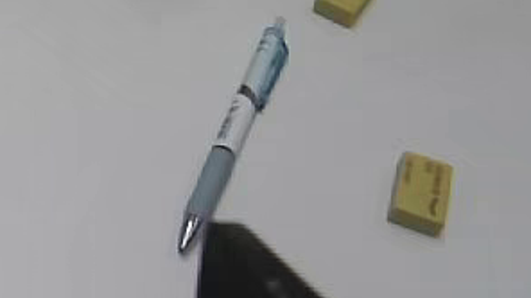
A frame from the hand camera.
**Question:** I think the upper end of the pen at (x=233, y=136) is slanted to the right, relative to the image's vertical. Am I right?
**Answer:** Yes

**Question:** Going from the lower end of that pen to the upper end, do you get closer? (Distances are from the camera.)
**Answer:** No

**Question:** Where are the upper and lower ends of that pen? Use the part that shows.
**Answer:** (x=287, y=20) and (x=179, y=251)

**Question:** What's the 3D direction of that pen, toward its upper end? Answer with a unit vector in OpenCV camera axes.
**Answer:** (0.32, -0.73, 0.60)

